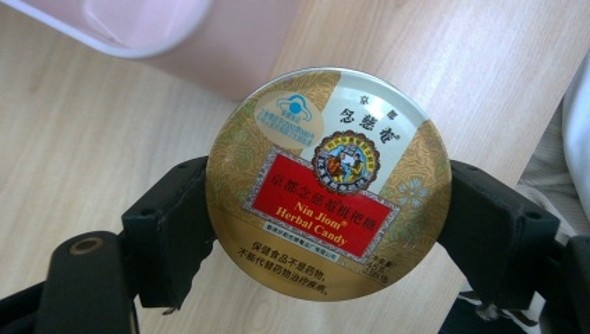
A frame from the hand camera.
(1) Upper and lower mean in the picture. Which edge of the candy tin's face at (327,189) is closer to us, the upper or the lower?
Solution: Upper
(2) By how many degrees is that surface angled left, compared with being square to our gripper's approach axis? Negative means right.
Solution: 2
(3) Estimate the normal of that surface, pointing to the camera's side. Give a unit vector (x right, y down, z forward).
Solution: (-0.03, 0.25, -0.97)
